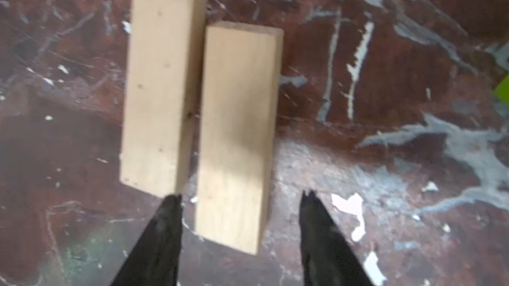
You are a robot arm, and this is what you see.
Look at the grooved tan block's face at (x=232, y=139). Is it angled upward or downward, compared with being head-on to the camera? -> downward
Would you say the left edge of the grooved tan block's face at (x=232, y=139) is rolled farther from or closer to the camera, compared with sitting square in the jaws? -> farther from the camera
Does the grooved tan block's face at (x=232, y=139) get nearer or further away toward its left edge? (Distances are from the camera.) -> further away
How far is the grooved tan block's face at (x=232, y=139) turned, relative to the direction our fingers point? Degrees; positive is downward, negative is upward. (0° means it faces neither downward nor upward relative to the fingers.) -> -21
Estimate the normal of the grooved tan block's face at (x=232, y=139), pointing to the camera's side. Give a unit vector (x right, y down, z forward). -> (-0.24, 0.41, -0.88)
